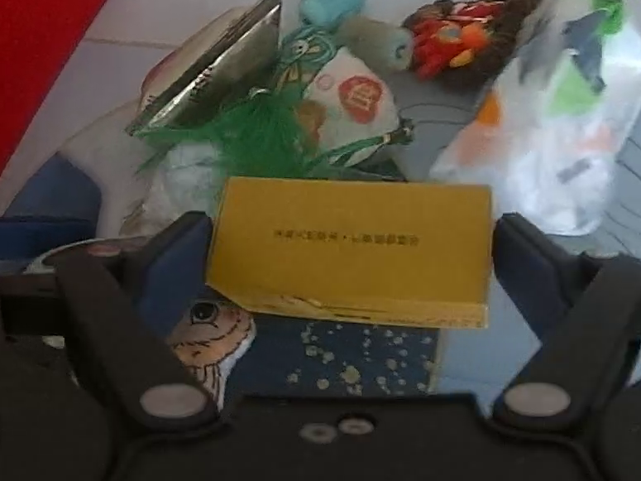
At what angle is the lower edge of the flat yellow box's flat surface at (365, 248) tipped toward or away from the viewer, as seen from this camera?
20 degrees toward the viewer
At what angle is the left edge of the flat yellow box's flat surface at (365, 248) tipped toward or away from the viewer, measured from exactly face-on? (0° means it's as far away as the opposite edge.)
8 degrees away from the viewer
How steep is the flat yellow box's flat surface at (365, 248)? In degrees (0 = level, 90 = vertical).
4 degrees
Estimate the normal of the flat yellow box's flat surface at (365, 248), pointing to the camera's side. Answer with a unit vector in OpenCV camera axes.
(-0.20, -0.35, -0.91)
